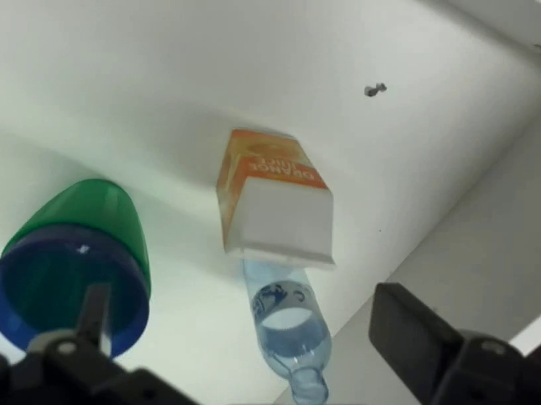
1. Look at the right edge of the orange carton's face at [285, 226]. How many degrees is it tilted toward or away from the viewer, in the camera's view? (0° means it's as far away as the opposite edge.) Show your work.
Normal (right, down, forward): x=0.28, y=-0.43, z=-0.86
Result: Away by 19 degrees.
